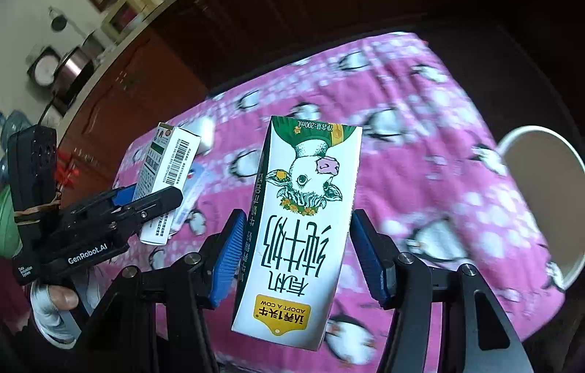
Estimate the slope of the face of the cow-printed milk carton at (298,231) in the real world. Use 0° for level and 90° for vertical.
25°.

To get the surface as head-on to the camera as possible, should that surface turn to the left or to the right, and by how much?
Turn it right by 4°.

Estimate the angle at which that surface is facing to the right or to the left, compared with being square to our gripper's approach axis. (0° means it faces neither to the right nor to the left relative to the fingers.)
Left by 6°.

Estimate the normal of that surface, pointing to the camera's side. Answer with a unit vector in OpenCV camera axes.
x=-0.09, y=-0.19, z=-0.98

